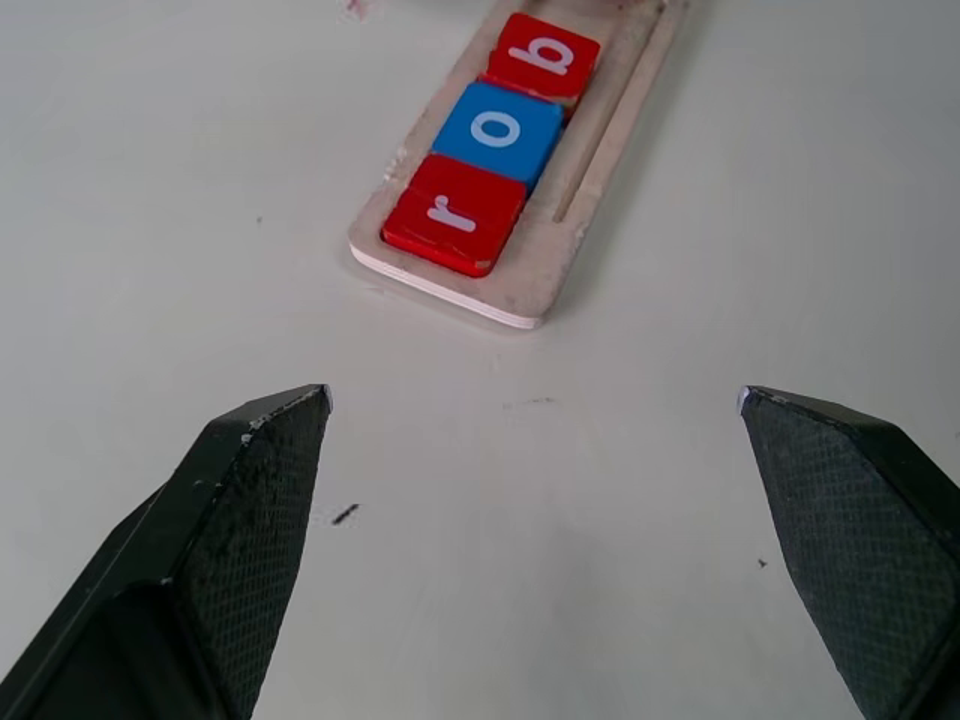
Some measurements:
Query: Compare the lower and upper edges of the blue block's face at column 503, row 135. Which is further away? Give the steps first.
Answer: Normal (right, down, forward): [0.07, -0.36, -0.93]
Result: the upper edge
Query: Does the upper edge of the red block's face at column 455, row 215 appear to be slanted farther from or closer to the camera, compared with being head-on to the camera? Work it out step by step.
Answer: Normal (right, down, forward): [0.04, -0.35, -0.94]
Result: farther from the camera
